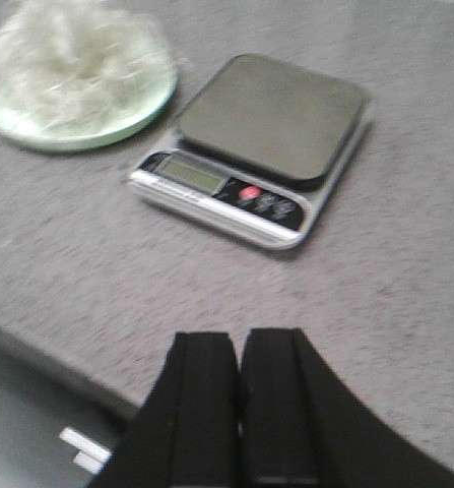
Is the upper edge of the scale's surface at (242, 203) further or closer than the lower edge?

further

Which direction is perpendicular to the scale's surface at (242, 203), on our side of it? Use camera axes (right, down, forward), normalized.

(0.01, -0.55, -0.83)

